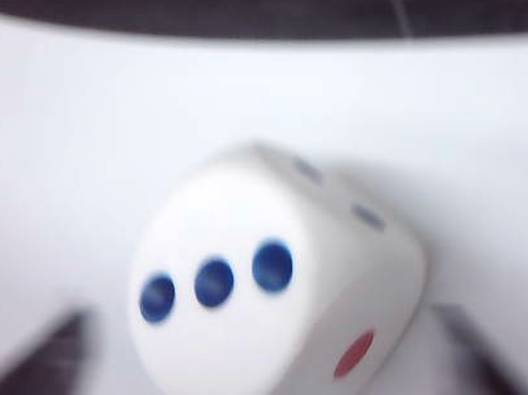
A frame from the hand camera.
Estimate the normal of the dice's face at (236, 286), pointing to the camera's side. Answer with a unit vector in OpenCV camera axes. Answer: (-0.58, -0.16, -0.80)
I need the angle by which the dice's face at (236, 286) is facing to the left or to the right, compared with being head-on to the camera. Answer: 38° to the left.
